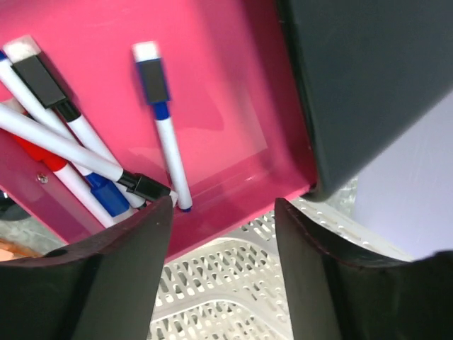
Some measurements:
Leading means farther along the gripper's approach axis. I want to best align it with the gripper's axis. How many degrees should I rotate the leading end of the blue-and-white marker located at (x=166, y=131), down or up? Turn it 75° down
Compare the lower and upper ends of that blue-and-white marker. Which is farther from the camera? The lower end
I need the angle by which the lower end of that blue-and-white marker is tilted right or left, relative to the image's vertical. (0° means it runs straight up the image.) 15° right
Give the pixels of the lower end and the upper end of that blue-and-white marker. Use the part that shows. (x=187, y=211) and (x=143, y=42)
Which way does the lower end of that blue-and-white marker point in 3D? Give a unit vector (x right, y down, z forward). (0.11, 0.81, 0.58)
